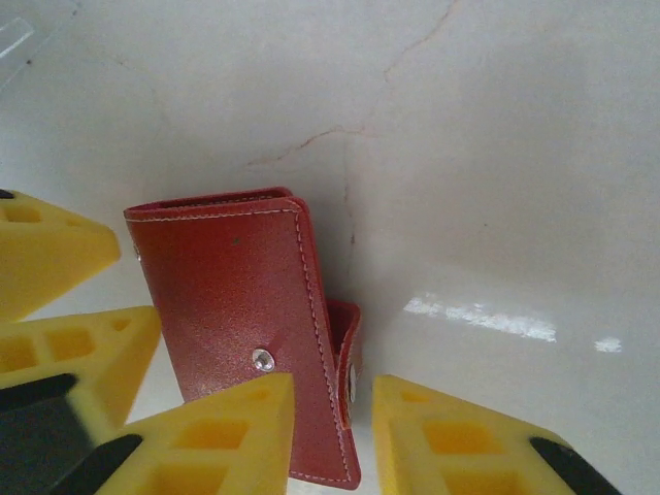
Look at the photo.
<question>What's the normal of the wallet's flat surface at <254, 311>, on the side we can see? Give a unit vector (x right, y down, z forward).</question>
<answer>(-0.39, 0.32, -0.86)</answer>
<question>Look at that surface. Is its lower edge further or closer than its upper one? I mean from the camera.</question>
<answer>further</answer>
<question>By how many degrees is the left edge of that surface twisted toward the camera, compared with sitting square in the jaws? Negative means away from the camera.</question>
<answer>-23</answer>
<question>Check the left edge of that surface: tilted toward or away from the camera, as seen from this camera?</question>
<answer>away</answer>
